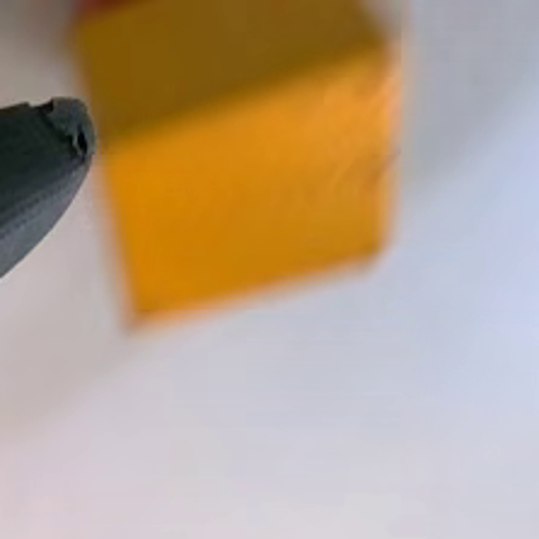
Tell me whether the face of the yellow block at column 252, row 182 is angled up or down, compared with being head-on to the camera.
down
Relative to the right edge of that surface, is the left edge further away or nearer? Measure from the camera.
nearer
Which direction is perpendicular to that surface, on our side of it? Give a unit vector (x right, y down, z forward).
x=0.18, y=0.55, z=-0.82
